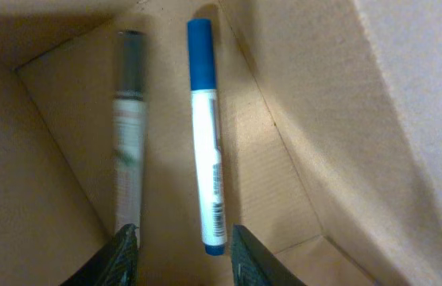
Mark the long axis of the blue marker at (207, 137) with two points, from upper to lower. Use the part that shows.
(198, 19) and (215, 255)
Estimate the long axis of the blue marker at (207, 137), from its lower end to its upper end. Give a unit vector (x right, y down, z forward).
[-0.07, -0.99, -0.09]
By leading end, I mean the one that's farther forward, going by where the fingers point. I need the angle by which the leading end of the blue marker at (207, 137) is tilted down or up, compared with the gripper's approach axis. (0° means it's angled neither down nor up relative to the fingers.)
70° up
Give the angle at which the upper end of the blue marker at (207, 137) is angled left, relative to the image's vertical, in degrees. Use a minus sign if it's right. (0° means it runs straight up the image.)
4
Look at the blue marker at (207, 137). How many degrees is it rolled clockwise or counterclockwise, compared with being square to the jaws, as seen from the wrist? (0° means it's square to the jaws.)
5° counterclockwise
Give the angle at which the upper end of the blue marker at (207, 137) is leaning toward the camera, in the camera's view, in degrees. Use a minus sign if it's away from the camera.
5
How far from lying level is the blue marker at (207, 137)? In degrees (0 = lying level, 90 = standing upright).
3°
